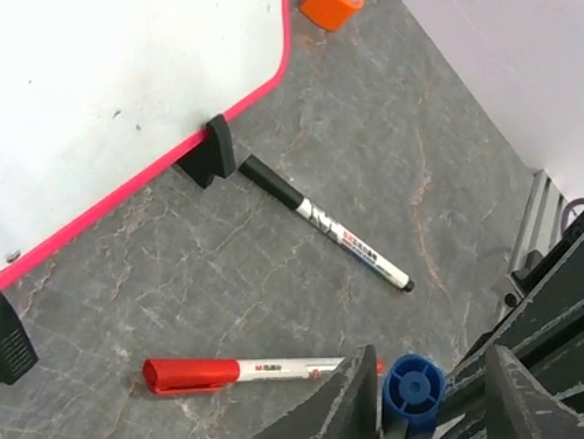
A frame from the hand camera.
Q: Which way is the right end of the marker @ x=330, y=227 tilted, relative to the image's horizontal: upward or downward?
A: down
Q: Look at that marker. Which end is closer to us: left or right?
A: left
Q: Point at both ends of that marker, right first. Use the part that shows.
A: x=412, y=289 and x=243, y=161
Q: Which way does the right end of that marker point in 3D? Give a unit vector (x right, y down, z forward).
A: x=0.76, y=0.57, z=0.31
